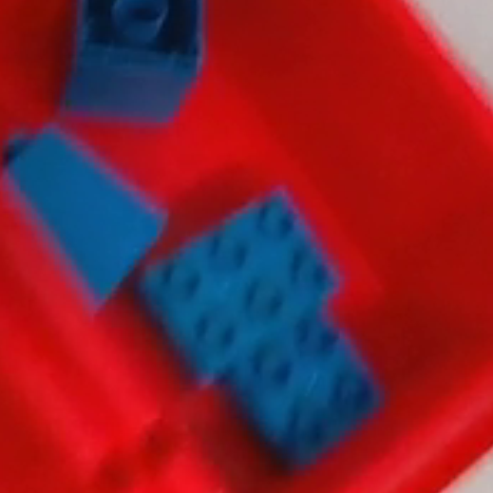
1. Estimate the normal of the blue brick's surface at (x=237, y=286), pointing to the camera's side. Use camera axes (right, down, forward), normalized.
x=0.33, y=-0.29, z=-0.90
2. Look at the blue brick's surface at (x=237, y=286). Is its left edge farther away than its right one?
no
